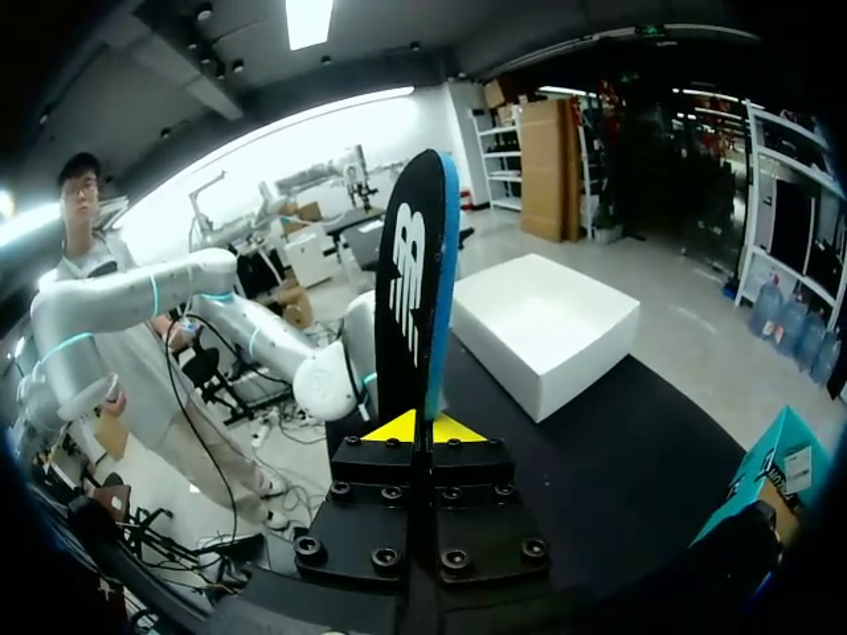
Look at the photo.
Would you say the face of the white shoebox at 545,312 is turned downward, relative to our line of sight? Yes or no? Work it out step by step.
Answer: Normal (right, down, forward): (-0.23, -0.82, -0.53)
Result: No
